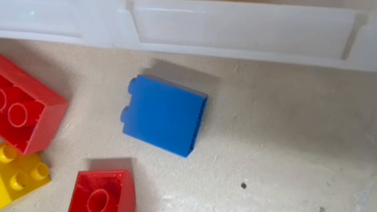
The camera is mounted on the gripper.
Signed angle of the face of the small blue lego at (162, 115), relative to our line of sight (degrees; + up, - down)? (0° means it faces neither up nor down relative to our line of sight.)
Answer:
-7
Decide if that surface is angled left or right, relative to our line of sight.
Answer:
left
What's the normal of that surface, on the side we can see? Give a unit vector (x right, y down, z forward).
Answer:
[-0.24, 0.09, -0.97]
